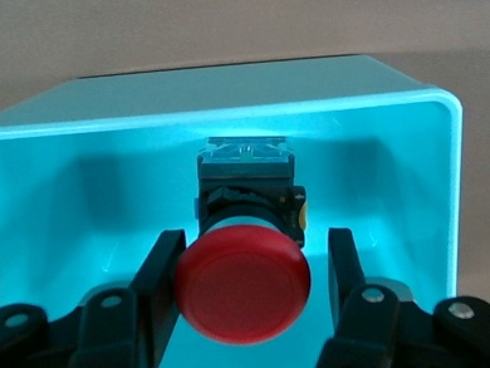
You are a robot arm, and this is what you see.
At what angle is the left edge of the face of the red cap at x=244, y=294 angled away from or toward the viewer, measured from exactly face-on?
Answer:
0°.
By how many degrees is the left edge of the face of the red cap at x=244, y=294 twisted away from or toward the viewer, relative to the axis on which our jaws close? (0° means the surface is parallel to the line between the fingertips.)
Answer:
4° toward the viewer.
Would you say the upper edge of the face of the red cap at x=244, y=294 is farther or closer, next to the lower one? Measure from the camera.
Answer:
Closer.
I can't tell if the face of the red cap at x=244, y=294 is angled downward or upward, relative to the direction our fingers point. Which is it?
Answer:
Downward.
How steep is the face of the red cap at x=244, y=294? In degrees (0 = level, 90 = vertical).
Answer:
2°.
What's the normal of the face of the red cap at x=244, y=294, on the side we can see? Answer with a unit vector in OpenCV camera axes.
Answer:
(0.00, 0.45, -0.89)
